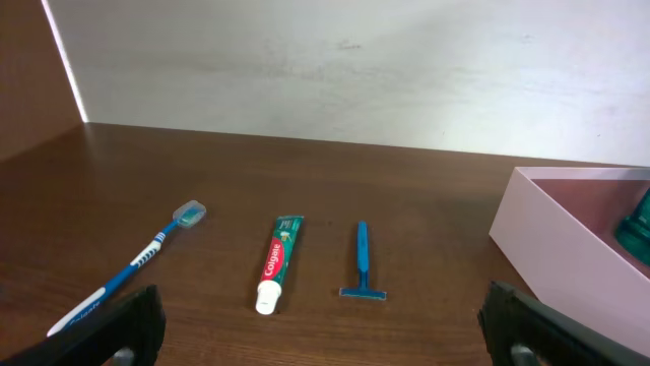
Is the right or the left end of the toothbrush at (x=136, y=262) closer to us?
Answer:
left
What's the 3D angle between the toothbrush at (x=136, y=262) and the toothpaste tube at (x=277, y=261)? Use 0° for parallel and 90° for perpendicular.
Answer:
11°
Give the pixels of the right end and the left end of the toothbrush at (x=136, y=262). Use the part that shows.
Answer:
(x=200, y=202) and (x=53, y=340)
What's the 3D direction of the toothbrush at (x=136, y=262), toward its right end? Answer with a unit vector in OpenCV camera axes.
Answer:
(0.25, -0.48, 0.84)
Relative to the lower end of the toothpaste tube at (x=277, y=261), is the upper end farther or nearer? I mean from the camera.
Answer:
farther
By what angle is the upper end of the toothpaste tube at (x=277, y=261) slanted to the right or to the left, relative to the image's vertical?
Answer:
16° right
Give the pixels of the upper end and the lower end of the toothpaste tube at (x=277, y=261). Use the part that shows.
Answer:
(x=291, y=213) and (x=262, y=314)
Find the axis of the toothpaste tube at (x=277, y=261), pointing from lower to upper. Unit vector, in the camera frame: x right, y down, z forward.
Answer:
(0.06, -0.46, 0.88)
